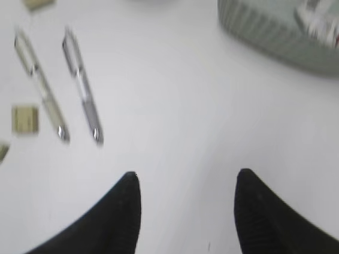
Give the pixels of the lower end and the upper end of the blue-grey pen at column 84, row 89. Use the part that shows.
column 100, row 144 and column 65, row 28
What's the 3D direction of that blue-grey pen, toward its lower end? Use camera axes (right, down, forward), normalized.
x=0.30, y=0.95, z=-0.10
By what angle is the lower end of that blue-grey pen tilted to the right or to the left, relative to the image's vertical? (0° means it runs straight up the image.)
Right by 17°
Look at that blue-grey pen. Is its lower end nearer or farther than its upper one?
Nearer
